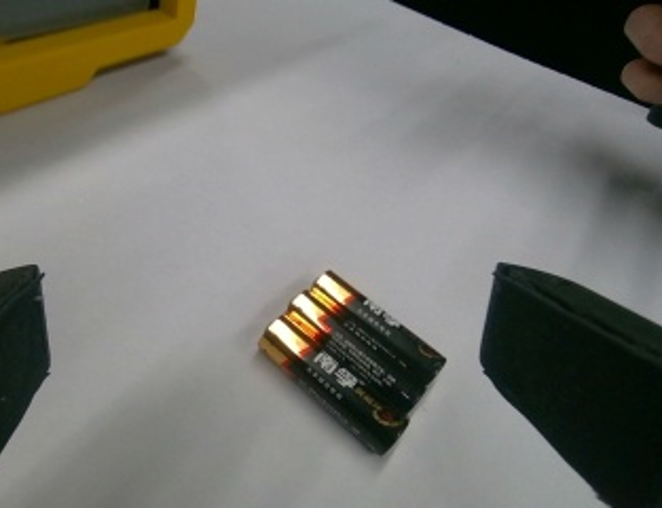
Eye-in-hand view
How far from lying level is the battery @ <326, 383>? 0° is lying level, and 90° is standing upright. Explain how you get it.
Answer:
Ends: left <266, 330>; right <393, 443>
Axis, right to left (right, down, forward): (-0.78, -0.59, 0.21)
Up: (0.34, -0.64, -0.69)
Result: 2 deg
